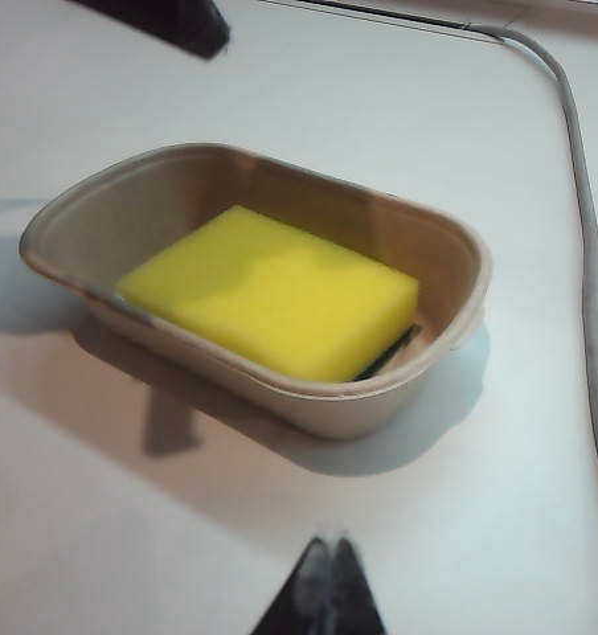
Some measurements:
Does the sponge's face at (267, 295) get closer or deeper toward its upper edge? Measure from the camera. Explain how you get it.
Normal (right, down, forward): [-0.09, -0.73, -0.68]
Result: Deeper
